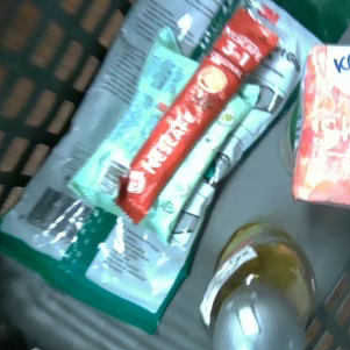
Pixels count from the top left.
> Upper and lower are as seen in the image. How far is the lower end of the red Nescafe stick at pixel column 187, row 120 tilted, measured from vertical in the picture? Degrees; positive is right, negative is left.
-37
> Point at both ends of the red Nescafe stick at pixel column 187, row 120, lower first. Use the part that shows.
column 119, row 211 and column 260, row 21
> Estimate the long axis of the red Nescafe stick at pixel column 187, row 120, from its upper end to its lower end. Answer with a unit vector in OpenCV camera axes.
(-0.59, 0.80, 0.01)
